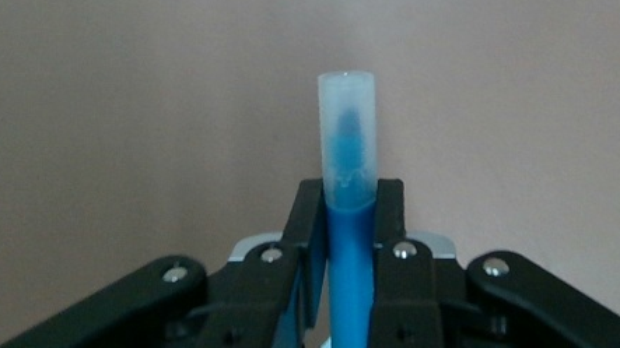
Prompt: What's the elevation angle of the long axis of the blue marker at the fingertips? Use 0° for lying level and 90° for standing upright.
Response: 24°

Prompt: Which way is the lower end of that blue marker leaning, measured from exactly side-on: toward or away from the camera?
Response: away from the camera

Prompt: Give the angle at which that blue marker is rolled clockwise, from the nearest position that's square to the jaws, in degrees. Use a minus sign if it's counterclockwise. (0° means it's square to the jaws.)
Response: 0

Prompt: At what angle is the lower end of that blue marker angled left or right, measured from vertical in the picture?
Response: right by 1°

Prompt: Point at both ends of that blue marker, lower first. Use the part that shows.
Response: (352, 347) and (349, 72)

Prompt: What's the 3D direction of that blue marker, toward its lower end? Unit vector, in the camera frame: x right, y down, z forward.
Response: (0.03, 0.97, 0.24)

